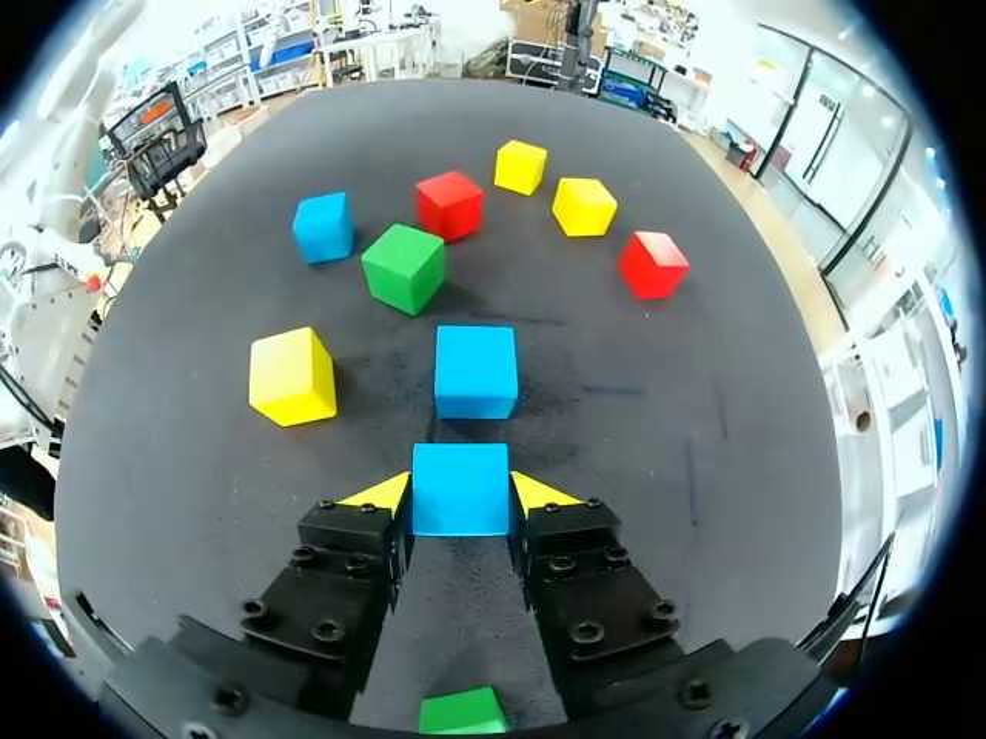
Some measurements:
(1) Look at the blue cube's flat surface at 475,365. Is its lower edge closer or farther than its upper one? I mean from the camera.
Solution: closer
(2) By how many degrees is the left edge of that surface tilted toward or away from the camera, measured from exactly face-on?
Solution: toward by 3 degrees
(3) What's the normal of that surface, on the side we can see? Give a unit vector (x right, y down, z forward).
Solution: [0.10, -0.40, -0.91]
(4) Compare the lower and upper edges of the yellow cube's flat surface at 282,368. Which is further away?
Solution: upper
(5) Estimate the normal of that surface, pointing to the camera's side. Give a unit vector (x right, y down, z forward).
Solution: [0.13, -0.42, -0.90]
